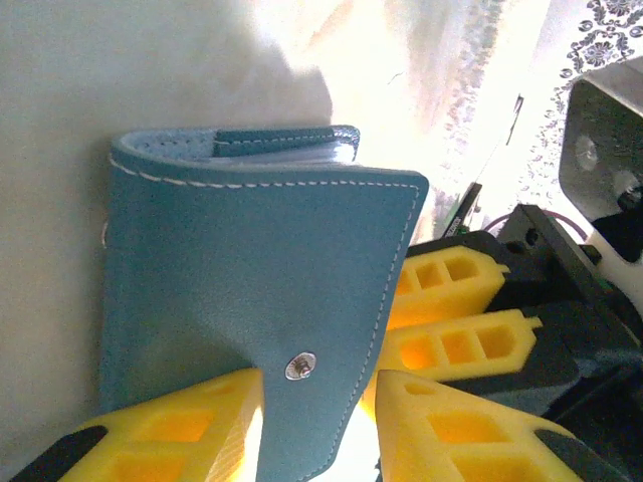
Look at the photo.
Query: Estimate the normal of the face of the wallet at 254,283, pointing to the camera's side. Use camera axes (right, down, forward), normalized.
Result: (0.61, 0.41, -0.67)
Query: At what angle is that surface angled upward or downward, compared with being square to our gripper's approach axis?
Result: downward by 5 deg
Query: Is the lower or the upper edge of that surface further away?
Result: the lower edge
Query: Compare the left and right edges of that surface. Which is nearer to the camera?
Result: the left edge
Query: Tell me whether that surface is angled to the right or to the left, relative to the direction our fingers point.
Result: to the right
